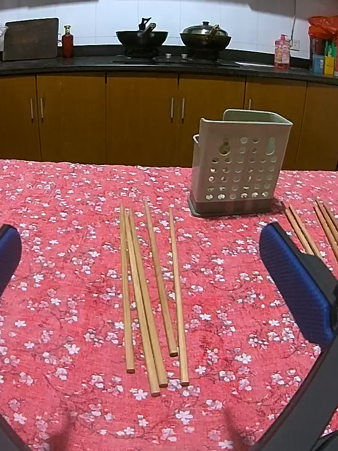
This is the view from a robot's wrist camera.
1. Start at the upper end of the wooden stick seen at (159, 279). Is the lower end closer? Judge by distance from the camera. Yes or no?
Yes.
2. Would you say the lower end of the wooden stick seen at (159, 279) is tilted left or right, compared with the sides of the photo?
Right.
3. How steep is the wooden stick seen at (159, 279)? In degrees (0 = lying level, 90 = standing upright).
1°.
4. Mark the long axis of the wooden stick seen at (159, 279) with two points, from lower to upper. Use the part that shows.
(174, 356) and (145, 200)
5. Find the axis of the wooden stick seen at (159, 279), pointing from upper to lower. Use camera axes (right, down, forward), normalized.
[0.16, 0.59, -0.79]
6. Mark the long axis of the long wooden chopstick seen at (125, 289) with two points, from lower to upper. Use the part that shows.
(130, 373) and (122, 203)
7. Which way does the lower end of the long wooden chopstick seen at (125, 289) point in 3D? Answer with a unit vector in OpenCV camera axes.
[0.16, 0.58, -0.80]
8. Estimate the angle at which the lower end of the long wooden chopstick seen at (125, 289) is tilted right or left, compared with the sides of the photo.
3° right.
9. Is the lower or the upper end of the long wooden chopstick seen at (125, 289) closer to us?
Lower.
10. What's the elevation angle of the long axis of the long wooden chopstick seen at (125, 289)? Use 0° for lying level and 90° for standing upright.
0°.
